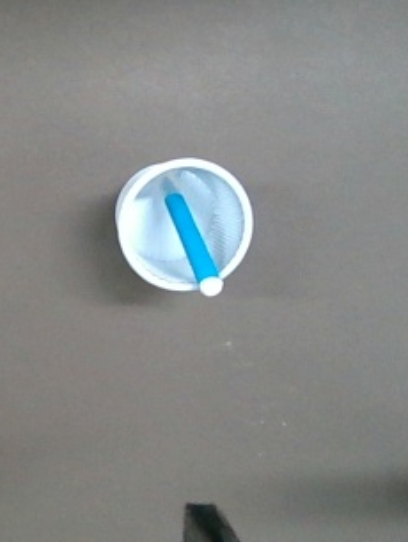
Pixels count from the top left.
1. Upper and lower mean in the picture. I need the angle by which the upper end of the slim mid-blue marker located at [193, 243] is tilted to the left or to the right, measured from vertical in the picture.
left by 24 deg
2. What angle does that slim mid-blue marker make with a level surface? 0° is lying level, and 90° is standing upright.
53 deg
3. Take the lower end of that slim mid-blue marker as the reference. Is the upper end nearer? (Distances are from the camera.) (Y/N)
N
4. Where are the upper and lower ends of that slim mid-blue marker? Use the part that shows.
[170, 192] and [216, 294]
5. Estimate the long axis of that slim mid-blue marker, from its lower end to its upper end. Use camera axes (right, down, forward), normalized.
x=-0.30, y=-0.69, z=0.66
